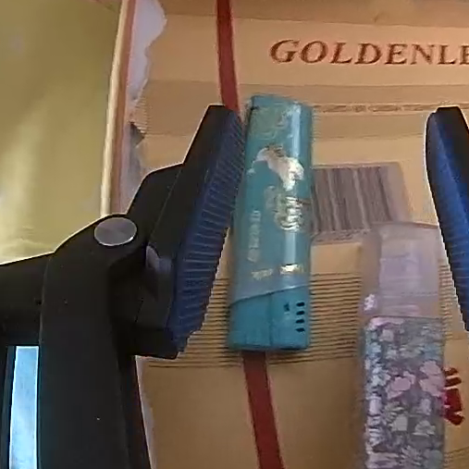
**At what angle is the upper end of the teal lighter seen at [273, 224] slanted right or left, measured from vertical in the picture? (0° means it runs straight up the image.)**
4° right

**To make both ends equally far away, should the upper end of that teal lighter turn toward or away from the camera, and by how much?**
turn it 24° toward the camera

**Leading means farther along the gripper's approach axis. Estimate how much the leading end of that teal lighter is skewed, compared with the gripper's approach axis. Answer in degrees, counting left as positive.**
-1

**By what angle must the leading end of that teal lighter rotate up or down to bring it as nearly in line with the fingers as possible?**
turn it 27° down

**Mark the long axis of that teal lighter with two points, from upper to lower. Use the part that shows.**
[282, 96] and [265, 351]

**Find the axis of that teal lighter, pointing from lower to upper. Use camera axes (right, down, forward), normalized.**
[0.11, -0.93, 0.36]

